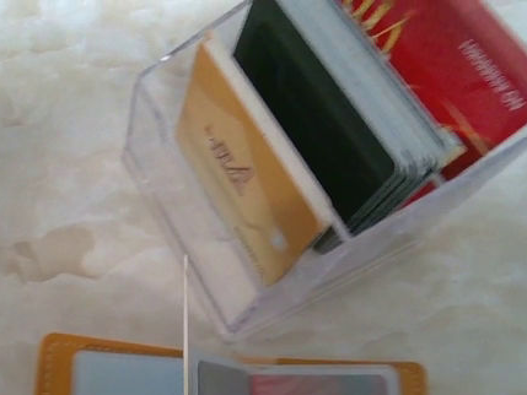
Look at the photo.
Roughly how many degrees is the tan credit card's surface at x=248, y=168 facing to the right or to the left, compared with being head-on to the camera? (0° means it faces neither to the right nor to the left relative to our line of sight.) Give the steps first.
Normal (right, down, forward): (-0.80, 0.26, -0.54)
Result: To the left by 57°.
